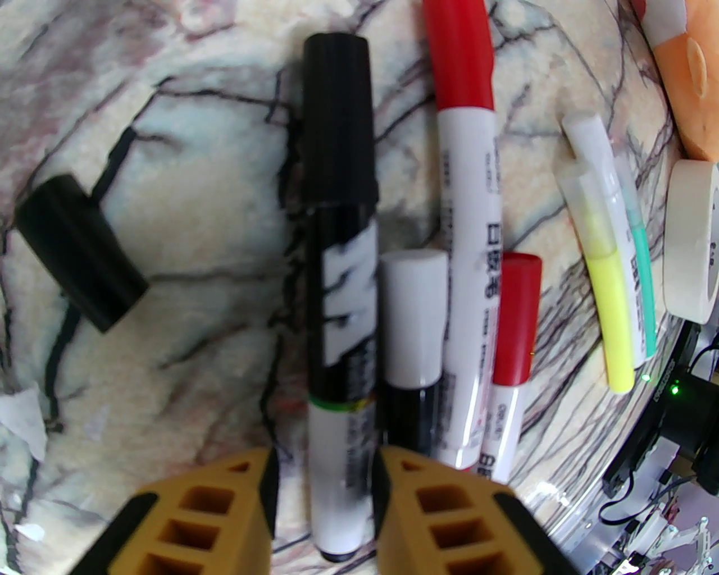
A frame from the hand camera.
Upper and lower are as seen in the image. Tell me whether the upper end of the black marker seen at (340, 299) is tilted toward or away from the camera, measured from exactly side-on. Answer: Toward.
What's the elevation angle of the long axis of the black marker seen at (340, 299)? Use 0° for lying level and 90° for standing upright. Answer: 2 deg.
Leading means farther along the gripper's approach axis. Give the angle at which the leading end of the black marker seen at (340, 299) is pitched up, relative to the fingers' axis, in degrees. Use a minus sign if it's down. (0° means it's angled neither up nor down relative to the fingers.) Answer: 72
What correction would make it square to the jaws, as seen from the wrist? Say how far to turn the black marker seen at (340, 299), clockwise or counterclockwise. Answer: Turn it clockwise by 2 deg.
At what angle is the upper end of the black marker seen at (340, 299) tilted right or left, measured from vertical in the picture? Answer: 0 deg.
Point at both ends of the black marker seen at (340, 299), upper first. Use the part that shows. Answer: (335, 33) and (339, 561)
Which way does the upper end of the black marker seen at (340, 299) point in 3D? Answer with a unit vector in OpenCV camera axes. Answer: (0.00, -0.98, -0.18)
